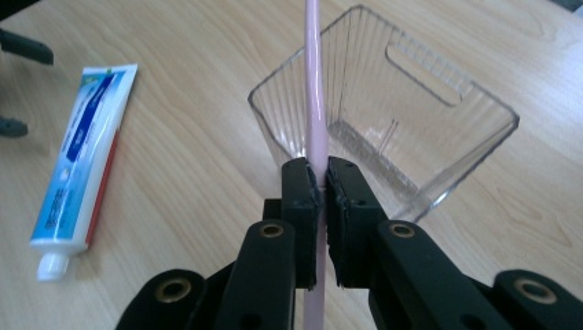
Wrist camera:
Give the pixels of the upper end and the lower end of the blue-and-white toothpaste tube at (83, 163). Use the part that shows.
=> (113, 56) and (51, 281)
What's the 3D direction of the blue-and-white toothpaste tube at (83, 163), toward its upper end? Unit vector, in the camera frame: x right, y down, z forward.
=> (-0.08, -0.88, 0.46)
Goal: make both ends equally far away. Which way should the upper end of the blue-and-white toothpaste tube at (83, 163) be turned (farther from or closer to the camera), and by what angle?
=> Turn it 28° closer to the camera
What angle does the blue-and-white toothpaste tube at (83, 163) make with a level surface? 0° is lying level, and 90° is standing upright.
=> 4°
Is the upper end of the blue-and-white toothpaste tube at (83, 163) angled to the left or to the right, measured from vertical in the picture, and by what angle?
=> 15° to the right
